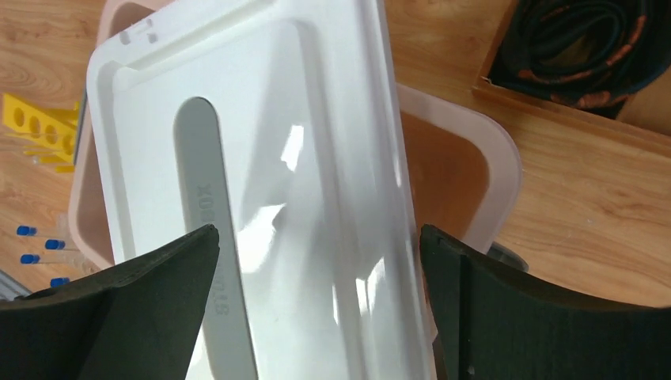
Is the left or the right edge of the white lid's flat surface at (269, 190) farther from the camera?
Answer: Left.
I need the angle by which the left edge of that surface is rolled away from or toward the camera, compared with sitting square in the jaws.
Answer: Away by 29 degrees.
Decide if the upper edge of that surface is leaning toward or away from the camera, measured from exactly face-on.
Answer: Toward.
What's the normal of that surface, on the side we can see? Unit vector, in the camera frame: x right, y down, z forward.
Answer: (-0.48, 0.11, -0.87)
